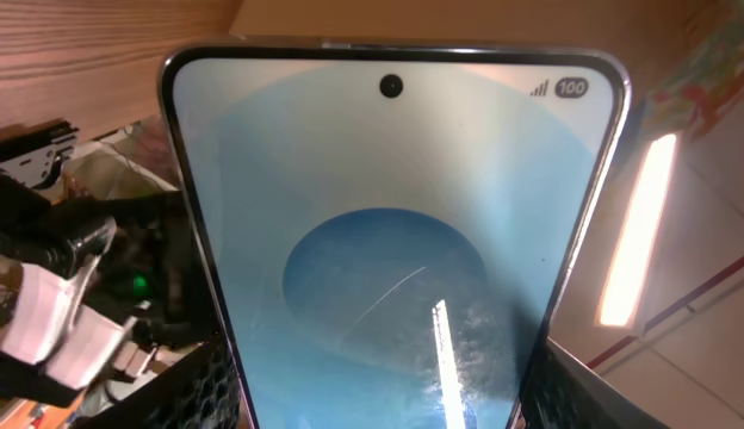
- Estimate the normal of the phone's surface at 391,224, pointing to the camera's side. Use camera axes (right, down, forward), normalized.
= [-0.04, 0.45, -0.89]
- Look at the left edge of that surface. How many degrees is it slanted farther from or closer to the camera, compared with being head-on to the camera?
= 0 degrees
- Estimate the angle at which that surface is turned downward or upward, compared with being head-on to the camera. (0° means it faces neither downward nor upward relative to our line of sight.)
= Down by 28 degrees
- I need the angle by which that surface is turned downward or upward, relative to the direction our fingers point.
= Down by 1 degree
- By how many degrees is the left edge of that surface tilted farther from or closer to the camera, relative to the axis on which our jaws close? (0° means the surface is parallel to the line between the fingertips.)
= Farther by 1 degree
